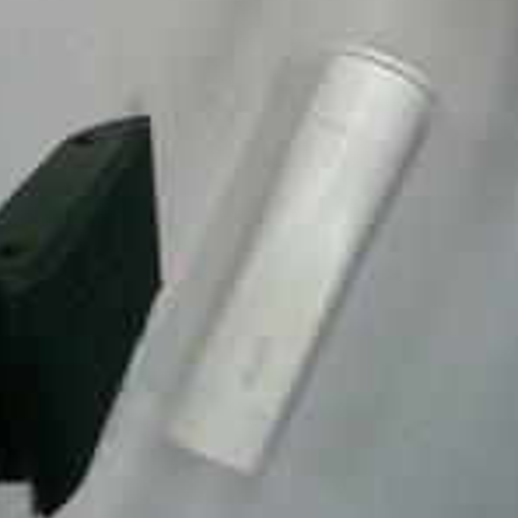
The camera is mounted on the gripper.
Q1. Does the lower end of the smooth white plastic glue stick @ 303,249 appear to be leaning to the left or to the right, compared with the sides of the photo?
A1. Left.

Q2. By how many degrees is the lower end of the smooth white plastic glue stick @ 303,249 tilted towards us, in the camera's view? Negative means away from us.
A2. -1

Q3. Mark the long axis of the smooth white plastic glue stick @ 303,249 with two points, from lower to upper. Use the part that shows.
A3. 207,457 and 391,60

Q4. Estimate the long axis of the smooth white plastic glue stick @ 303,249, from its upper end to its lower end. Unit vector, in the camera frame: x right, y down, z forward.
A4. x=-0.43, y=0.90, z=0.05

